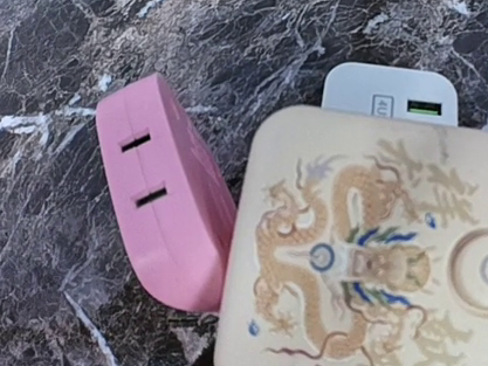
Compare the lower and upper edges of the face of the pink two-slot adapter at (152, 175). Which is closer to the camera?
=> lower
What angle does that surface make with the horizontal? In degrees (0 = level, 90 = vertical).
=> 4 degrees
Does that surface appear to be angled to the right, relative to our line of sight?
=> nope
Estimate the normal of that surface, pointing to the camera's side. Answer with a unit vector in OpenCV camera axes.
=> [-0.18, -0.32, -0.93]
